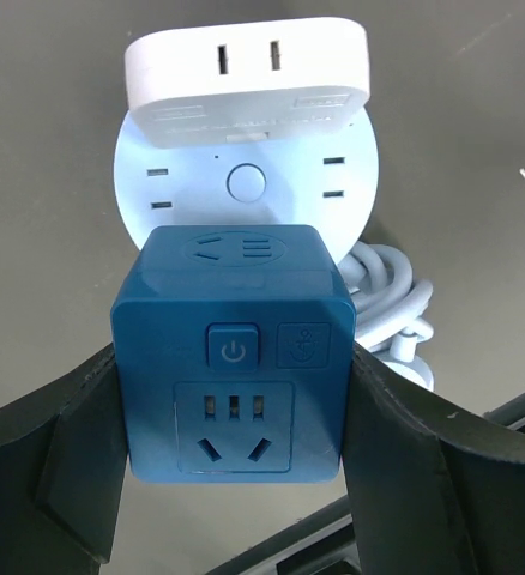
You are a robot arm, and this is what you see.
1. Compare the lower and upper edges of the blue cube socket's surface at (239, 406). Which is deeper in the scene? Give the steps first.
Normal (right, down, forward): (0.05, 0.35, -0.94)
Result: lower
